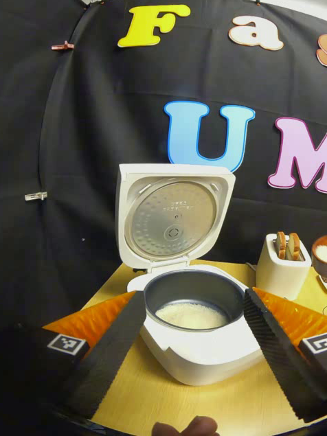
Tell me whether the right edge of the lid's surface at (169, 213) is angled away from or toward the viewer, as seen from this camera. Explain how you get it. Normal (right, down, forward): (0.38, 0.52, -0.77)
Result: away
